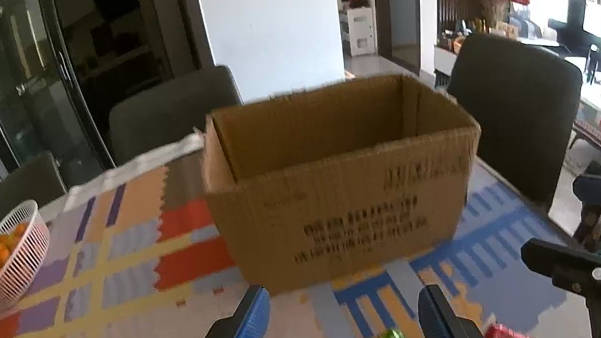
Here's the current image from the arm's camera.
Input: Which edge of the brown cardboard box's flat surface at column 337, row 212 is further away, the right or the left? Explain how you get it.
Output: Normal (right, down, forward): [0.18, 0.57, -0.80]
Result: The right edge
